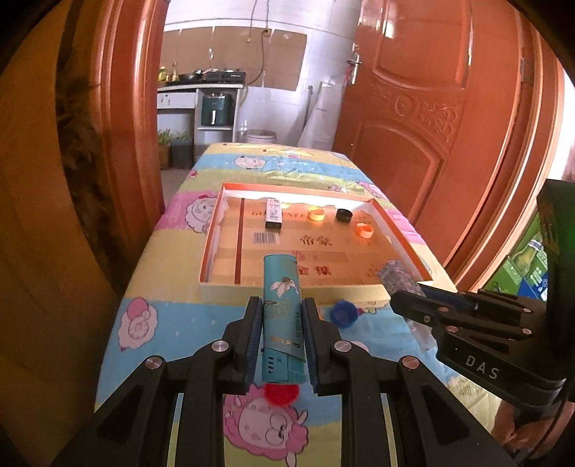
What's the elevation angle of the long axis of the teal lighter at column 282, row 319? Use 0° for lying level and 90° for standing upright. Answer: 12°
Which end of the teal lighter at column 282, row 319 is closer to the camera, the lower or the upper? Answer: Lower
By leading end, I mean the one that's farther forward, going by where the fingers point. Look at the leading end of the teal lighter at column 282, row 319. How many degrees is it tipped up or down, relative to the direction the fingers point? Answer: Up by 38°
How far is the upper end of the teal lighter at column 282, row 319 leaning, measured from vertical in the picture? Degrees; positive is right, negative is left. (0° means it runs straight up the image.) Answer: -1
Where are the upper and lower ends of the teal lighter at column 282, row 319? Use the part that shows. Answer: column 281, row 254 and column 284, row 384
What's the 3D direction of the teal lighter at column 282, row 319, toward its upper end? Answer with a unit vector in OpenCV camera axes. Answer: [-0.03, -0.77, 0.64]
